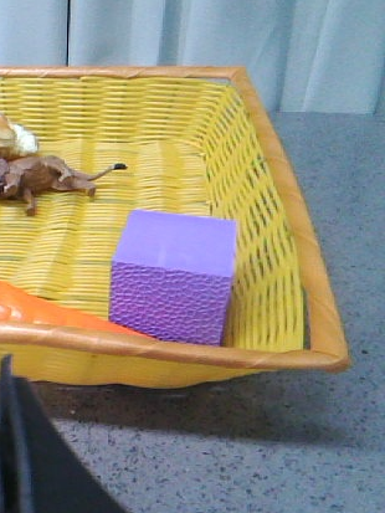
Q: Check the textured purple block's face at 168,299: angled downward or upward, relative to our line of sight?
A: Down.
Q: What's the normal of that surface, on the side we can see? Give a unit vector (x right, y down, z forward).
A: x=-0.09, y=0.49, z=-0.87
